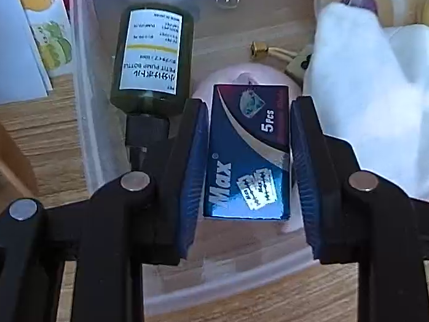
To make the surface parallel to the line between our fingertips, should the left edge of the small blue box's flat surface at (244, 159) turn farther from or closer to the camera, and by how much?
turn it closer to the camera by 1 deg

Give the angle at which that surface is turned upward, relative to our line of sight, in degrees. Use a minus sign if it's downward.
12

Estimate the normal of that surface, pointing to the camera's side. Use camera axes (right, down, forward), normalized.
[-0.10, -0.20, -0.97]

